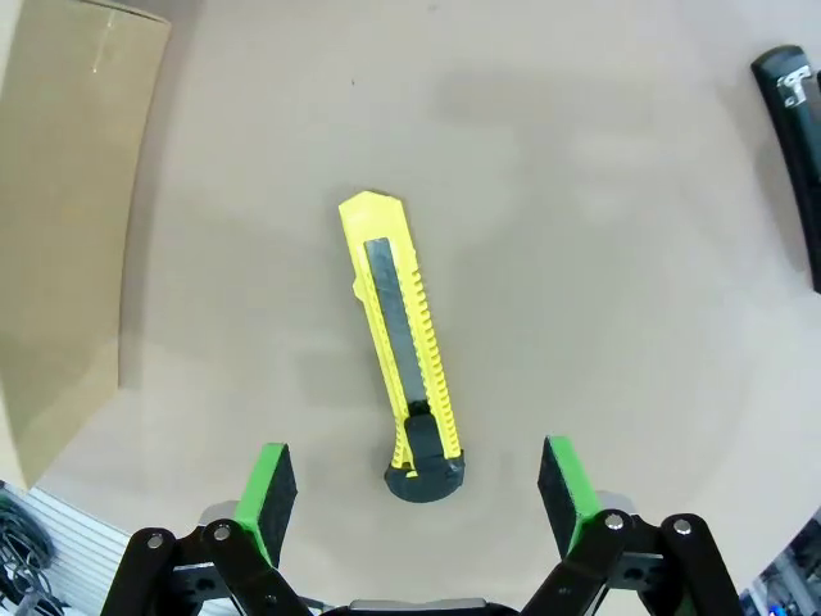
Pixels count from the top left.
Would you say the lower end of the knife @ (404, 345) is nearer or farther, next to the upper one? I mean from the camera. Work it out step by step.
Ends: lower (438, 500); upper (371, 190)
Axis, upper to lower (right, down, forward): x=0.19, y=0.92, z=0.34
Result: Farther

